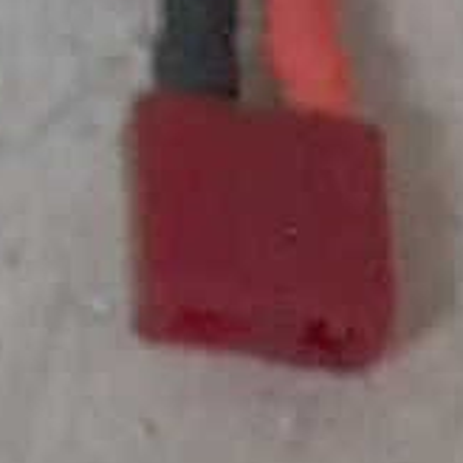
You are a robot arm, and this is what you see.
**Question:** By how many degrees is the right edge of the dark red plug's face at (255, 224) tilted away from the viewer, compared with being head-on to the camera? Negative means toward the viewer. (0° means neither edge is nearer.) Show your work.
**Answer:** Normal (right, down, forward): [0.04, -0.33, -0.94]
Result: 3

